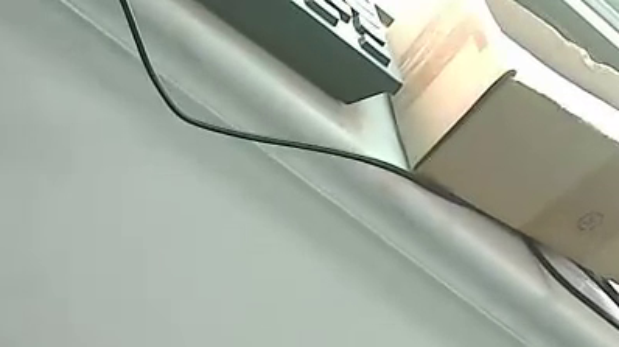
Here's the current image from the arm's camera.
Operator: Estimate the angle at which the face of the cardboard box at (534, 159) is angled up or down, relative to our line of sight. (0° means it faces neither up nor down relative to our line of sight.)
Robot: down by 38°
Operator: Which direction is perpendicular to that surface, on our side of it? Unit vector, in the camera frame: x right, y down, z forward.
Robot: (0.03, 0.61, -0.80)
